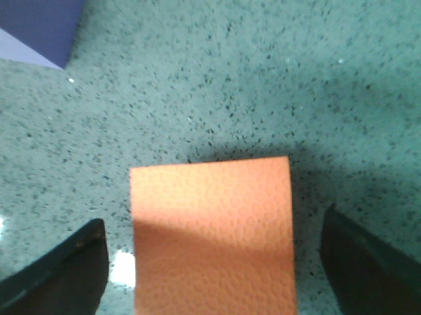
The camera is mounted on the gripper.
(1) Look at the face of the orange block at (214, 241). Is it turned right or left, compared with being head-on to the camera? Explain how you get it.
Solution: Normal (right, down, forward): [-0.18, -0.09, -0.98]
Result: left
